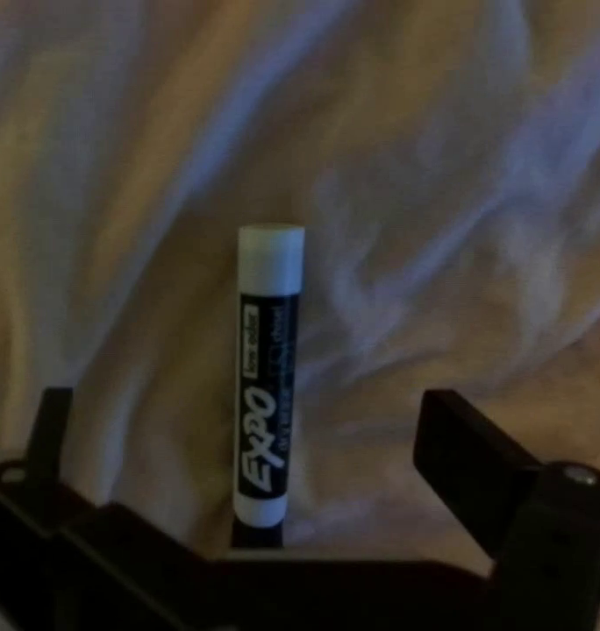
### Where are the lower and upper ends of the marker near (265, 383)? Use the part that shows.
(254, 550) and (275, 223)

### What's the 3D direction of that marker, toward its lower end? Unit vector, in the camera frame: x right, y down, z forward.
x=-0.07, y=0.95, z=0.30

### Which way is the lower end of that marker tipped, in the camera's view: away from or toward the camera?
Away from the camera.

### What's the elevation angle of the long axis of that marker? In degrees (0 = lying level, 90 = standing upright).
2 degrees.

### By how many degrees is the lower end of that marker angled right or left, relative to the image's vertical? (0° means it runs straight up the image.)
4 degrees left.

